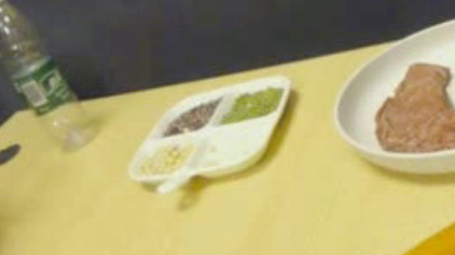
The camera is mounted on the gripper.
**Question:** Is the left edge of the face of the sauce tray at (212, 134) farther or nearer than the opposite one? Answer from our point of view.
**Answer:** farther

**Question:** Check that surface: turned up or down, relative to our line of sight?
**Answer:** up

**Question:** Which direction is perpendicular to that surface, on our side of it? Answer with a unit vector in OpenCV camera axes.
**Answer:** [-0.45, -0.79, -0.41]

